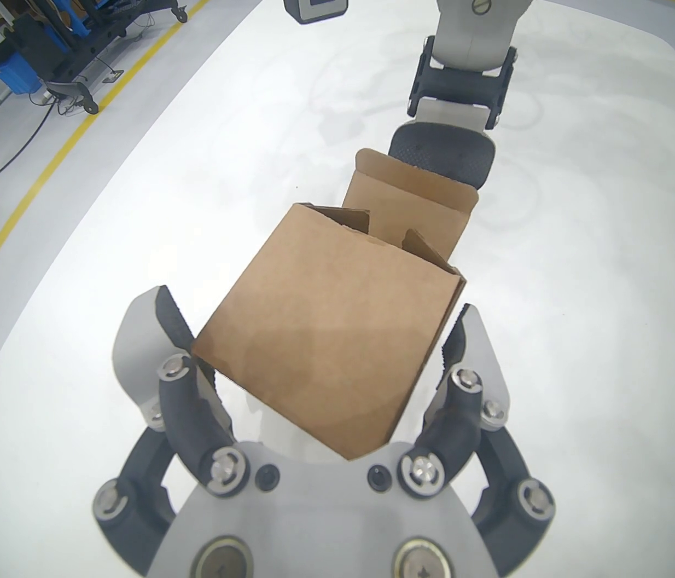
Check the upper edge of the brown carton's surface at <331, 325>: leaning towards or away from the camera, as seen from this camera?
away from the camera
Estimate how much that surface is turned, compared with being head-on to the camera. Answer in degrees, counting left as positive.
1
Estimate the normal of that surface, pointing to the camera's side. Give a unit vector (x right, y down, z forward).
(0.00, -0.31, -0.95)
